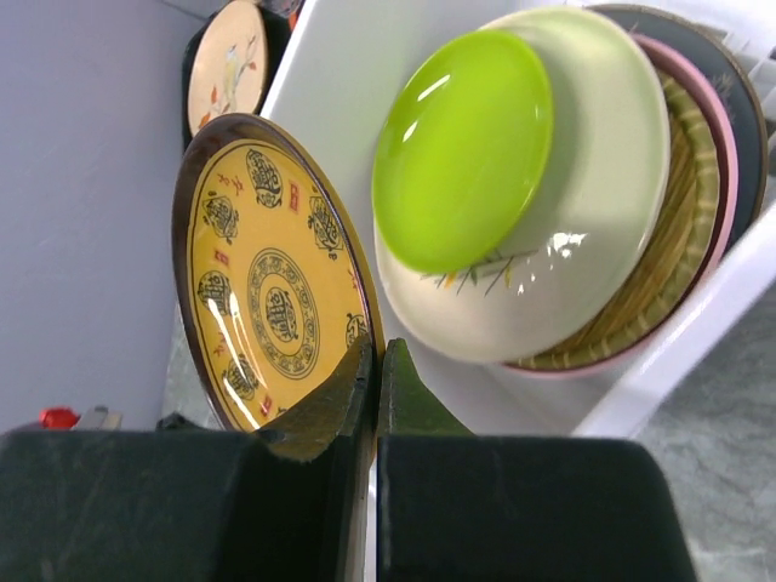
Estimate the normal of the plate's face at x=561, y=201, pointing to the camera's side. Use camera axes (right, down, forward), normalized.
x=-0.76, y=-0.06, z=-0.64

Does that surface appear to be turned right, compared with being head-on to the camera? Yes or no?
no

